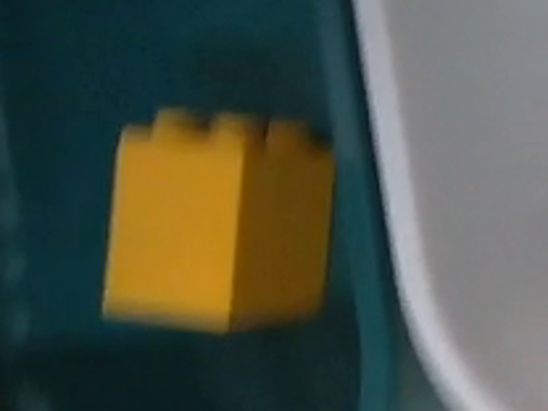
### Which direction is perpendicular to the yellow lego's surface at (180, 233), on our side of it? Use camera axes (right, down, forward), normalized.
[-0.62, 0.00, -0.78]

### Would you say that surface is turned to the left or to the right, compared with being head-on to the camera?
left

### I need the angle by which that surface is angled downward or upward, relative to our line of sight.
2 degrees down

